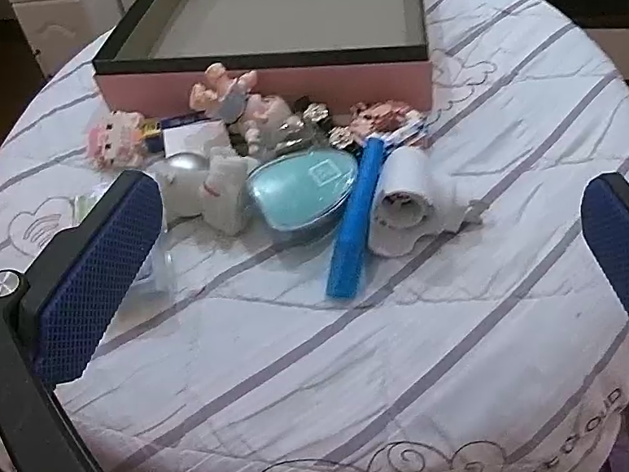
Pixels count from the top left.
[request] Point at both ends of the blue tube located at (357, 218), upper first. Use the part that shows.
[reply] (375, 137) and (337, 299)
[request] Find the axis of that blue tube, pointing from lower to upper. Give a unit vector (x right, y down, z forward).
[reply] [0.25, -0.93, 0.27]
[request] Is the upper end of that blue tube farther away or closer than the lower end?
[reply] Farther away.
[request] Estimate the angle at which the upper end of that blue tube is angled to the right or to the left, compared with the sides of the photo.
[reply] To the right by 13 degrees.
